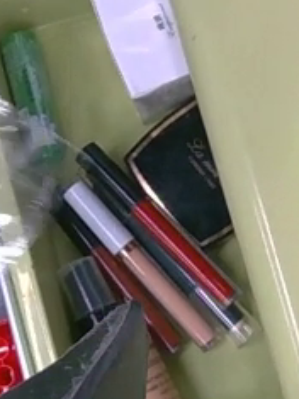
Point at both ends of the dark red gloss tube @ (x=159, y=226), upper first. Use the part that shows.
(x=83, y=148) and (x=233, y=301)
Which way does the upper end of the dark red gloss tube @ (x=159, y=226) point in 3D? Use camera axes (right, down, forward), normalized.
x=-0.69, y=-0.71, z=0.13
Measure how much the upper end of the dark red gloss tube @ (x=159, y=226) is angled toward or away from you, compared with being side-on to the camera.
Away by 6 degrees.
